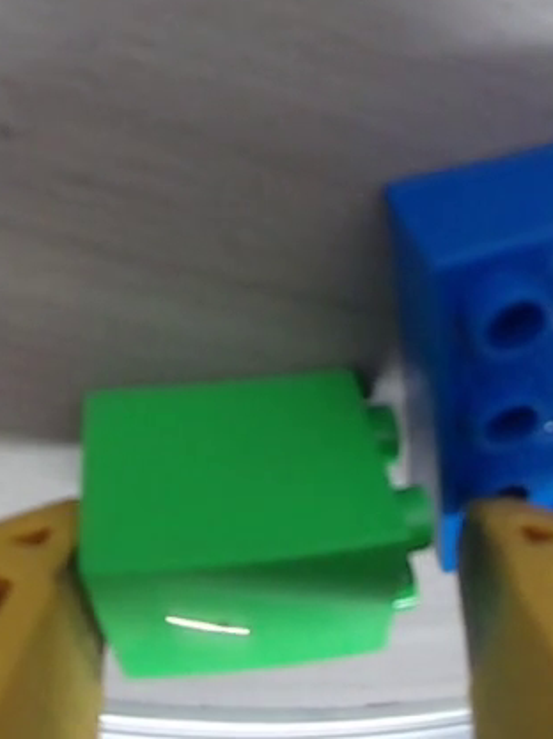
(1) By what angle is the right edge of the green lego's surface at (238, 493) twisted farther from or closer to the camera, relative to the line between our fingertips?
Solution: Closer by 4°
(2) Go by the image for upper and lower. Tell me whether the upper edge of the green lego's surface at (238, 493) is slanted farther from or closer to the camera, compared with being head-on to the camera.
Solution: Farther
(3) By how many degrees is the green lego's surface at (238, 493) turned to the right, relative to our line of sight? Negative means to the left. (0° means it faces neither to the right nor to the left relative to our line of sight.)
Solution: -6
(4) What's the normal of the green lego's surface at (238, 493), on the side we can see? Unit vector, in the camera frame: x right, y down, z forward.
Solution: x=-0.05, y=-0.77, z=-0.63
